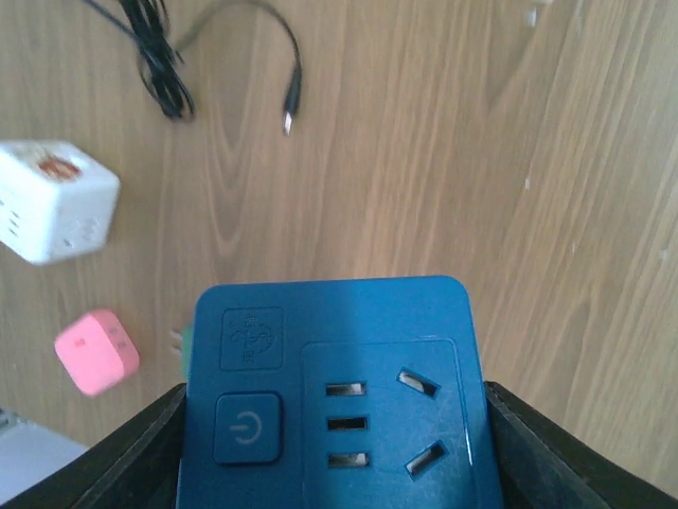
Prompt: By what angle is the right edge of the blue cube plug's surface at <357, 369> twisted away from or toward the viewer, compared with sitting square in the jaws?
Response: Toward by 1°

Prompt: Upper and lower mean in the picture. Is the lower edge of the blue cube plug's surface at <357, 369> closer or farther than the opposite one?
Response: Closer

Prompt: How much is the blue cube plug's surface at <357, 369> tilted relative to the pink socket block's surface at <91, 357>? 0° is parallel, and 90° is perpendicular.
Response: 40°

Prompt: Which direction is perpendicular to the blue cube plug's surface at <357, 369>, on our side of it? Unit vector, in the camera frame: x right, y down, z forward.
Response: x=-0.02, y=-0.40, z=-0.92

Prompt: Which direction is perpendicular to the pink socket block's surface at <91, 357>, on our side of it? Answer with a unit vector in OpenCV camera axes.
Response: x=-0.34, y=0.20, z=-0.92

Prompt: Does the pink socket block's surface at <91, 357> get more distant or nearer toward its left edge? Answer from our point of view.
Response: More distant

